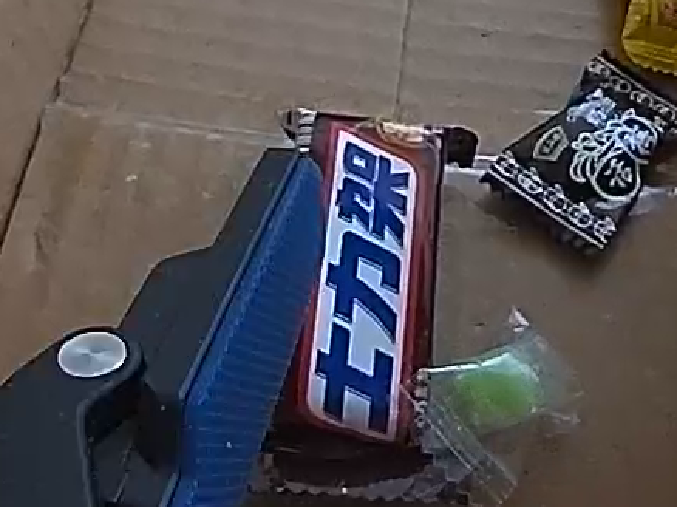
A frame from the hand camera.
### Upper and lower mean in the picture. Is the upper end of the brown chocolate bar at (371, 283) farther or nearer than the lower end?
farther

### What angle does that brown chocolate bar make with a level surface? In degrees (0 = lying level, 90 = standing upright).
3°

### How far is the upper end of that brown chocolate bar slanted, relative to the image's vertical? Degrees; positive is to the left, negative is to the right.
-6

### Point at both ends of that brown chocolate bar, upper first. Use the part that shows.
(390, 119) and (355, 446)

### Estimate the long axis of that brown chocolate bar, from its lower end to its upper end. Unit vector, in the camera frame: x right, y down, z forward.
[0.13, -0.92, 0.37]

